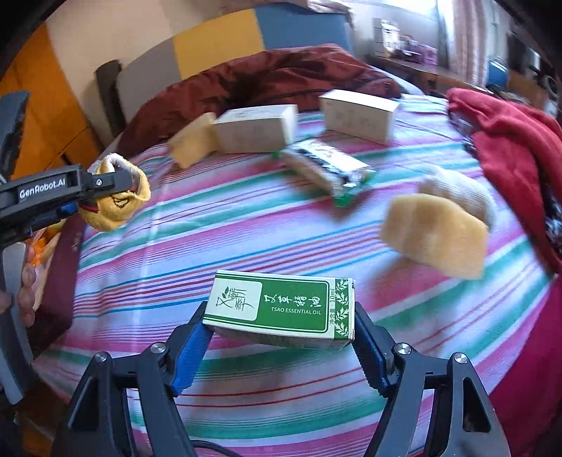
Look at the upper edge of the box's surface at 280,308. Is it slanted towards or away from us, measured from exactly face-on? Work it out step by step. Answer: Normal (right, down, forward): x=-0.10, y=-0.65, z=-0.76
Result: Away.
